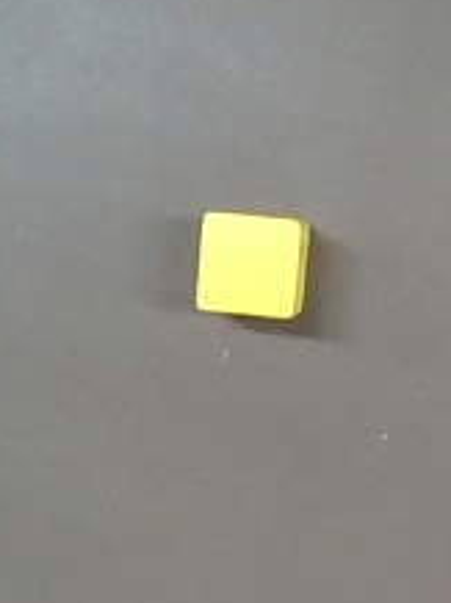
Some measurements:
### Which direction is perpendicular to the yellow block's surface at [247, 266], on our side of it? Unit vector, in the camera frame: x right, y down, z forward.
(-0.13, 0.00, -0.99)

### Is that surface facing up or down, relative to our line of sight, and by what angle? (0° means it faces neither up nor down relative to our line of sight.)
up by 2 deg

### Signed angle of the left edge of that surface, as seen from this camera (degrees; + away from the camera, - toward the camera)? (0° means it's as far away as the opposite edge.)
6

